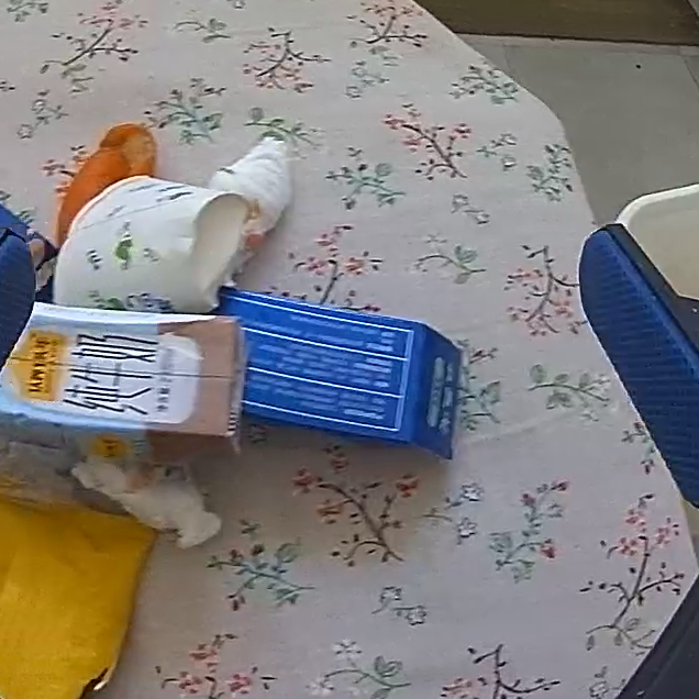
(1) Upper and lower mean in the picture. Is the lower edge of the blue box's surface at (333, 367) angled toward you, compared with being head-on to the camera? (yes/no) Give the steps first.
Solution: Normal (right, down, forward): [0.14, -0.34, -0.93]
Result: Yes.
